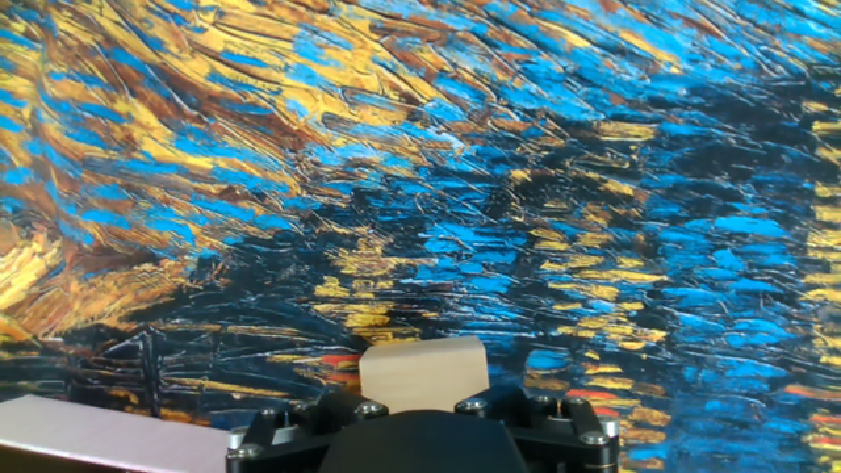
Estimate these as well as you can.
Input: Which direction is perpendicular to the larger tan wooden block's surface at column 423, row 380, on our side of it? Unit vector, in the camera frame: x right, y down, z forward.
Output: [-0.04, -0.09, -1.00]
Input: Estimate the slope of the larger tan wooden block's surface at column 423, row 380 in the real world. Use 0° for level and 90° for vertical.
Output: 3°
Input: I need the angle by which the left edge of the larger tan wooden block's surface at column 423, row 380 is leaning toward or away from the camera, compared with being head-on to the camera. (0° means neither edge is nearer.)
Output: 2° away
